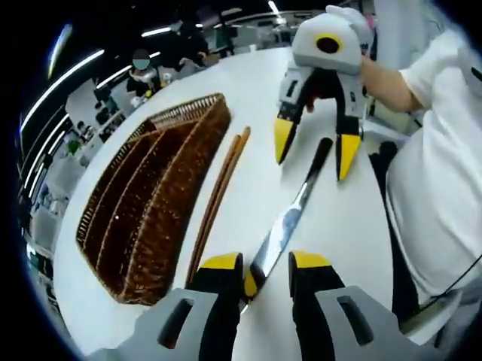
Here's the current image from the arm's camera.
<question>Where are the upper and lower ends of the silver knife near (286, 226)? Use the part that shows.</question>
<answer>(328, 138) and (233, 307)</answer>
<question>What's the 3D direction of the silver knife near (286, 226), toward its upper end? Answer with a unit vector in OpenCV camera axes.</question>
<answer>(0.56, -0.73, 0.38)</answer>
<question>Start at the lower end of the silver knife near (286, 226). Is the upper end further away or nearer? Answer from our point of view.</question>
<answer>Further away</answer>
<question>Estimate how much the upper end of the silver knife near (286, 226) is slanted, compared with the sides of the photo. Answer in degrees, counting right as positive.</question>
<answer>29</answer>
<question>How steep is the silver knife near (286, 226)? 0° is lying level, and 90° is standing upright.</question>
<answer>1°</answer>
